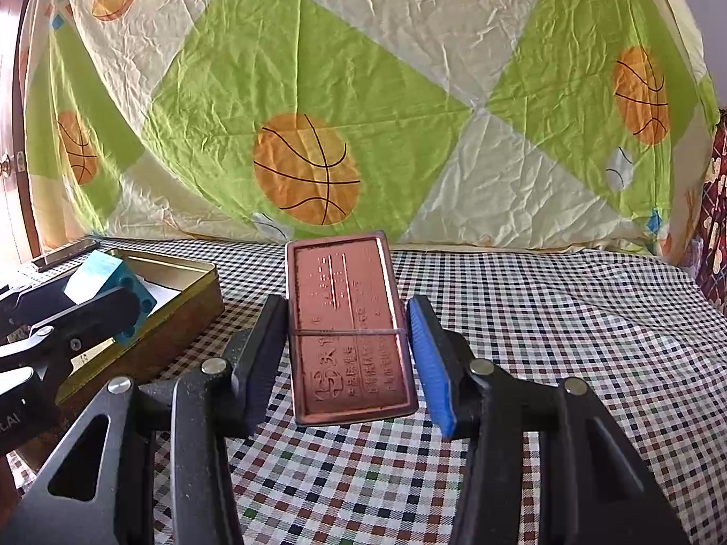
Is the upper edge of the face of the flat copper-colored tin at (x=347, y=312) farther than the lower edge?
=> Yes
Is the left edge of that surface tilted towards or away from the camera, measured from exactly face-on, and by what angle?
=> 3 degrees away
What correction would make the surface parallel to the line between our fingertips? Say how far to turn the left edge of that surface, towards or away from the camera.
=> Turn it 4 degrees towards the camera
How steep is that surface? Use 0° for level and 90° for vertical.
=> 40 degrees
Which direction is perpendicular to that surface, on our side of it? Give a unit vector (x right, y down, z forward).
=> [-0.01, -0.41, -0.91]
